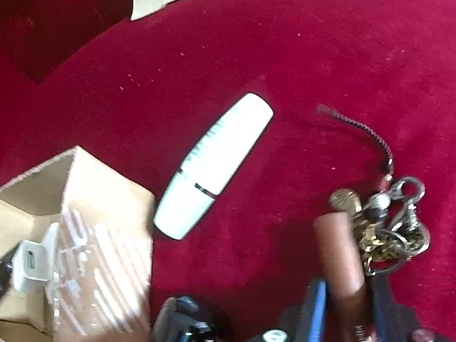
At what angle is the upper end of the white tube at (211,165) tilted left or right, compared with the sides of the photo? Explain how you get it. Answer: Ends: upper (263,100); lower (165,234)
Result: 36° right.
